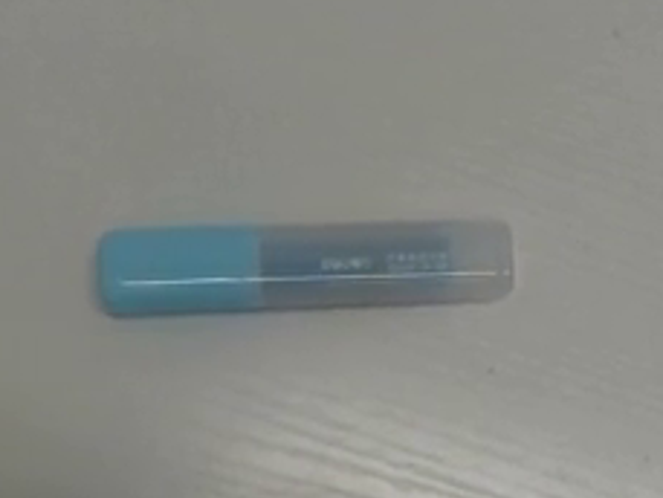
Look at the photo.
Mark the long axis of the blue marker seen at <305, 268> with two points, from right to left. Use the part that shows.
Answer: <511, 260> and <96, 276>
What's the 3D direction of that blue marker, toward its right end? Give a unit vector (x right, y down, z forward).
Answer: (0.99, -0.04, 0.13)
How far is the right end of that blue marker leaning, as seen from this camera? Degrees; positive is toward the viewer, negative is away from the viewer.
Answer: -6
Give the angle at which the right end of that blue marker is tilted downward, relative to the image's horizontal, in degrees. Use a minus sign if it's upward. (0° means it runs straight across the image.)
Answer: -2
